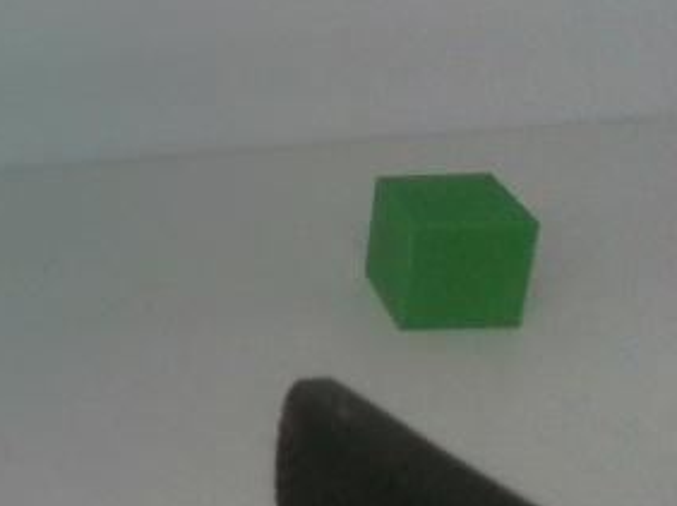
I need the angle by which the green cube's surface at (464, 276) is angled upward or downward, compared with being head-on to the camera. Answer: down by 33 degrees
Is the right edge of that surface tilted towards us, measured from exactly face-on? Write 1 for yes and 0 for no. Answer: 0
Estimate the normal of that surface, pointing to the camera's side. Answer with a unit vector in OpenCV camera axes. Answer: (0.27, 0.50, -0.83)
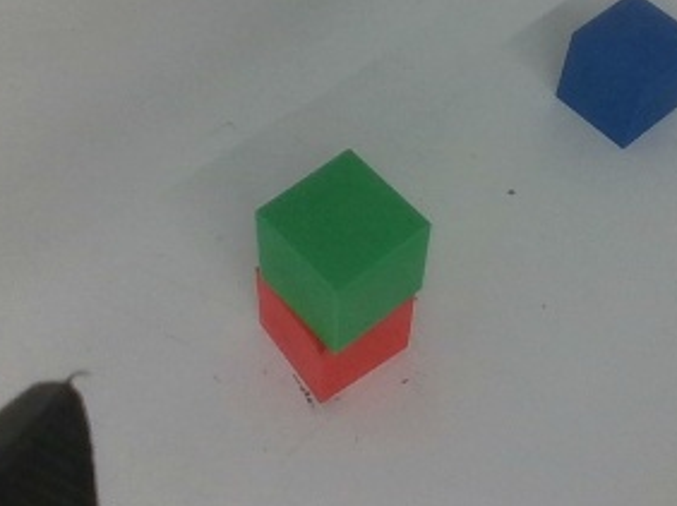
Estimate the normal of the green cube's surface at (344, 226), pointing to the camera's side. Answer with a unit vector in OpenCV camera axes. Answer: (-0.01, -0.47, -0.88)
